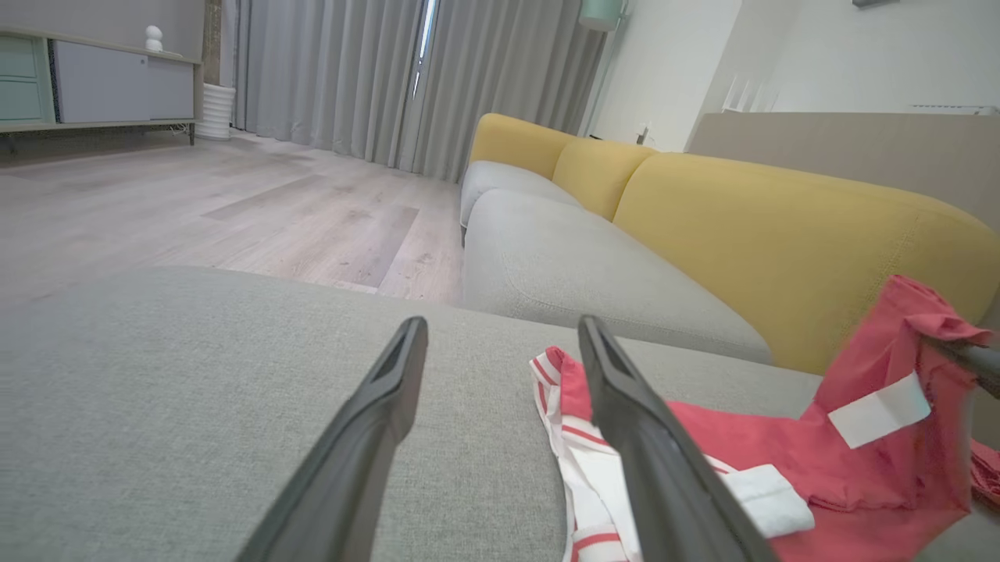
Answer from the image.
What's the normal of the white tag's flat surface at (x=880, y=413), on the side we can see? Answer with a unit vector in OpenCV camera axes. x=-0.68, y=-0.16, z=-0.72
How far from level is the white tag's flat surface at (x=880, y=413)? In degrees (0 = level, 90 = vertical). 77 degrees
